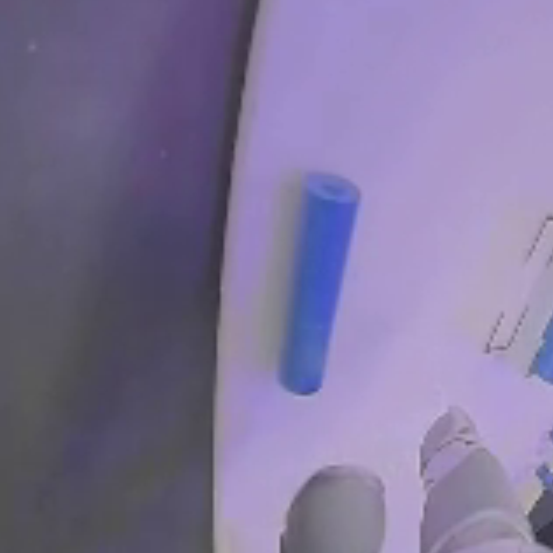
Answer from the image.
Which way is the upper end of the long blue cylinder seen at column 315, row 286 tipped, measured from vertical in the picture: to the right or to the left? right
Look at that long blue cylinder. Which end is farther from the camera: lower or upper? lower
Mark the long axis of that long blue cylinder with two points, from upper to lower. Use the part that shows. column 335, row 176 and column 300, row 394
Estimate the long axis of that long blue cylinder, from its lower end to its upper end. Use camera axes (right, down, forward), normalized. x=0.11, y=-0.88, z=-0.46
